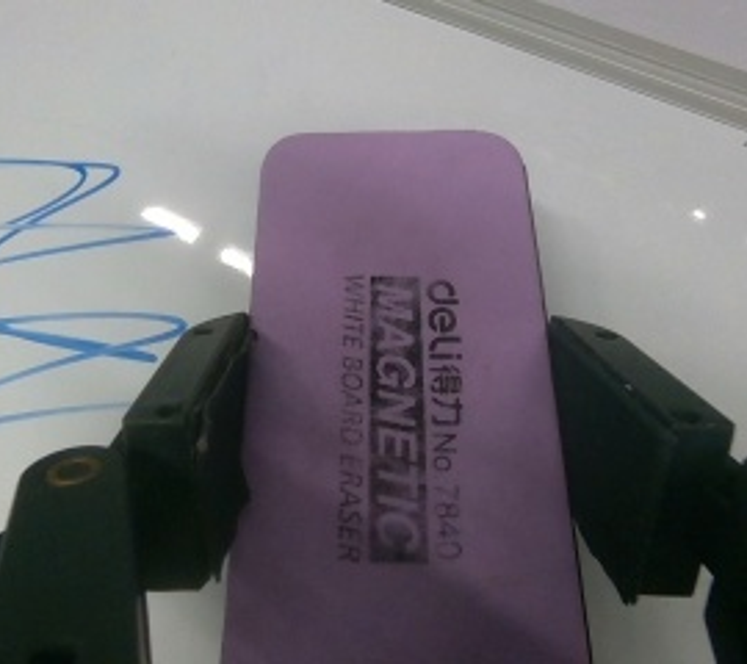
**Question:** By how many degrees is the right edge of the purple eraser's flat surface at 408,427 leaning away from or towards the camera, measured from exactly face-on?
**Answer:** 4 degrees away

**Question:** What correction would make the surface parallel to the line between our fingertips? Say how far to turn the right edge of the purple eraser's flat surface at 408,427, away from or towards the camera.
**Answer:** Turn it 3 degrees away from the camera

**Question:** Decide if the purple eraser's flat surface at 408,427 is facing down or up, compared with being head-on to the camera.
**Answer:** Up

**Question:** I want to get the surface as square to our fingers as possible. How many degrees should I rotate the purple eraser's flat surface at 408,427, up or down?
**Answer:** Turn it 39 degrees down

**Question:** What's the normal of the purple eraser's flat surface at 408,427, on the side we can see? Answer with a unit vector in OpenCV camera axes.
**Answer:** (0.01, -0.36, -0.93)

